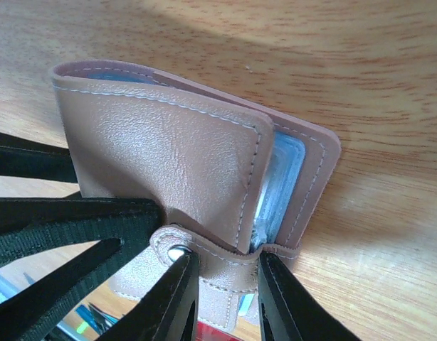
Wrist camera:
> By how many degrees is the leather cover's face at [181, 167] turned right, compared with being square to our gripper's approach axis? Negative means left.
-19
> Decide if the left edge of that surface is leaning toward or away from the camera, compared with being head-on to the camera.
Away.
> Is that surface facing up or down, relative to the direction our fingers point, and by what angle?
3 degrees down.
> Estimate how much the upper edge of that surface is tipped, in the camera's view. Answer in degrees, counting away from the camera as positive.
-31
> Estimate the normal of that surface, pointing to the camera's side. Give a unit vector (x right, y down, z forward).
(-0.36, 0.46, -0.81)
